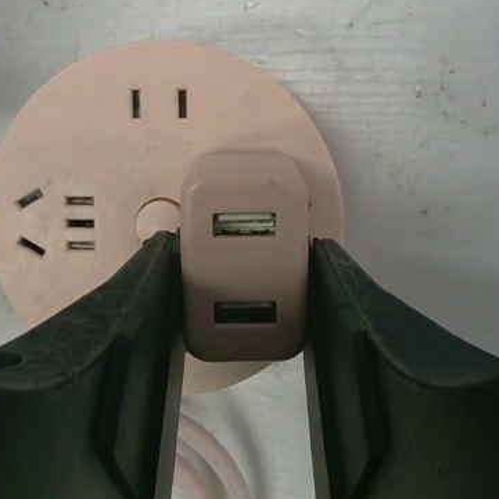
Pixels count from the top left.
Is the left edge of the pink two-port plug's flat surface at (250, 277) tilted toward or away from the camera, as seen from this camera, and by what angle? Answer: 4° away
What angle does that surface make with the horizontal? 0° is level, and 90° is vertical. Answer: 11°
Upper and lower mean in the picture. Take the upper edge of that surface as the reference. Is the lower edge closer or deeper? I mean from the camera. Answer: Deeper
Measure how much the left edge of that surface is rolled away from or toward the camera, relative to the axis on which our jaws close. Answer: 4° away
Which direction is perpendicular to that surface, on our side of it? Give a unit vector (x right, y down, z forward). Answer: (-0.07, 0.27, -0.96)
